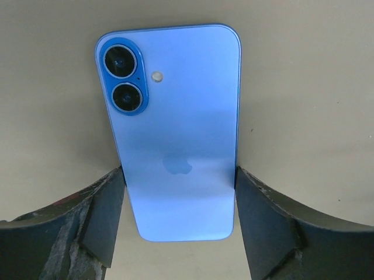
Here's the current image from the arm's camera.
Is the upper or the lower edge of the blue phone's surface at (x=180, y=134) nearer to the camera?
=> The upper edge.
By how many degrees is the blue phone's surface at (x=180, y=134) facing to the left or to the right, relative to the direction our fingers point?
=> 0°.
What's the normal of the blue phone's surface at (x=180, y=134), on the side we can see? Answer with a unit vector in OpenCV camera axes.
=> x=0.00, y=0.46, z=-0.89
